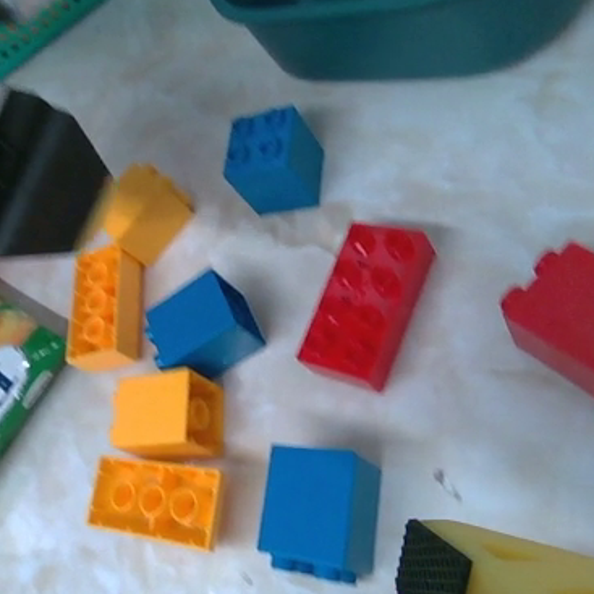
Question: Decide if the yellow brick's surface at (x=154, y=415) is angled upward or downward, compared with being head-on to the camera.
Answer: Upward.

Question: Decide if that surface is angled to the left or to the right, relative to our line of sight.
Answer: To the left.

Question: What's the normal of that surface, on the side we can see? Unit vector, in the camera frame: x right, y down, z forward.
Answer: (-0.39, -0.39, -0.83)

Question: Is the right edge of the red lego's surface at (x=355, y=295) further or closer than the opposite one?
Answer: Closer.

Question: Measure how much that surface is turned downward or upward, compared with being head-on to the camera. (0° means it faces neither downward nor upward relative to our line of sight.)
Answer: Upward by 23 deg.

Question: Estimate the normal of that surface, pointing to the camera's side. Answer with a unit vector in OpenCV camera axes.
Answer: (-0.39, -0.37, -0.84)

